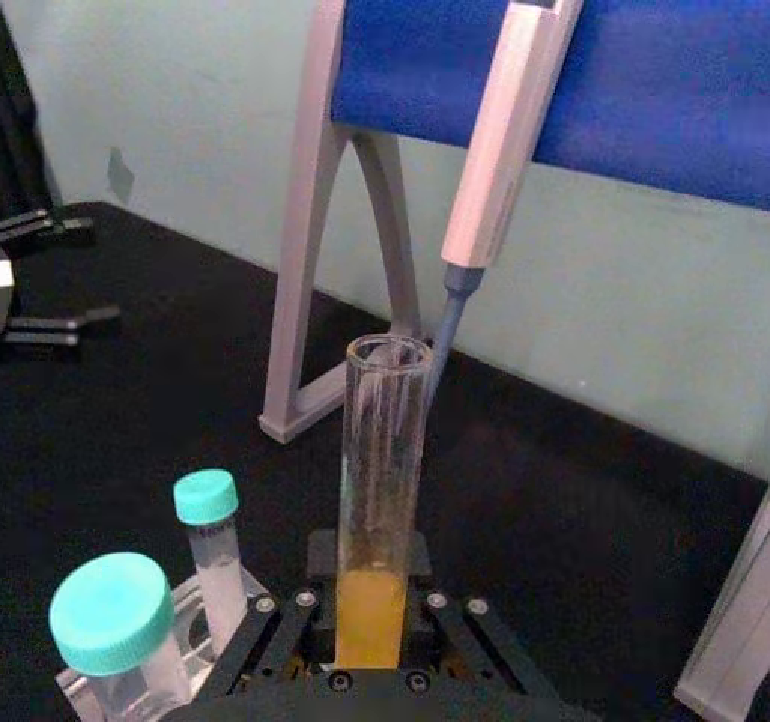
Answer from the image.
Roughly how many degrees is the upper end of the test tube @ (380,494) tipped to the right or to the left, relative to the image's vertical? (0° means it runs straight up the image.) right by 4°
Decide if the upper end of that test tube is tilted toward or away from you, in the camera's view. toward
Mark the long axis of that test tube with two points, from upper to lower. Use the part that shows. (392,335) and (366,670)
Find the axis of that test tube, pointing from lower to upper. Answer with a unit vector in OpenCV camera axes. [0.07, -0.91, -0.40]
